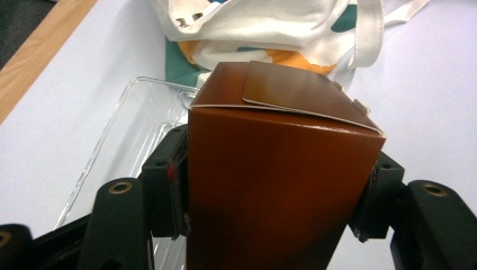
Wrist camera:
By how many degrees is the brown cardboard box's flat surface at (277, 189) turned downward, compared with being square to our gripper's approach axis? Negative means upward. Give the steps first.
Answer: Normal (right, down, forward): (-0.05, 0.41, -0.91)
Fingers: (0.00, -0.30, 0.95)
Result: 7
